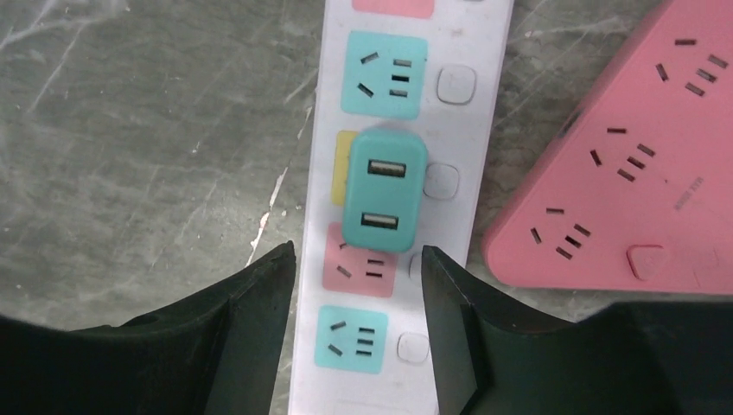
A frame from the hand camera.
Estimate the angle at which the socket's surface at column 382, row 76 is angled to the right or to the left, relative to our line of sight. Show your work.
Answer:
Normal (right, down, forward): [-0.08, 0.20, -0.98]
Result: to the left by 2°
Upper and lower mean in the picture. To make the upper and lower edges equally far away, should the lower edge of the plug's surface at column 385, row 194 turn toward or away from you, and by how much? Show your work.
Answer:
Normal (right, down, forward): [-0.08, 0.20, -0.98]
Result: turn it toward me by 9°
